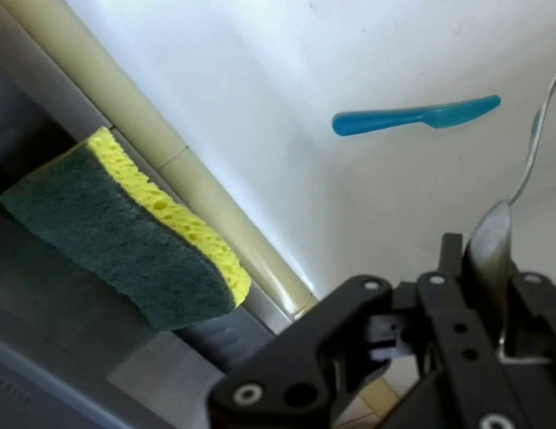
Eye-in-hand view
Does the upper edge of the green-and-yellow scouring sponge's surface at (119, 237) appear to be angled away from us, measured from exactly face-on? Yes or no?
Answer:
no
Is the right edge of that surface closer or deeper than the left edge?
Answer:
closer
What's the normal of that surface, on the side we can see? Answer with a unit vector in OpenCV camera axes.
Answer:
[-0.32, 0.57, -0.75]
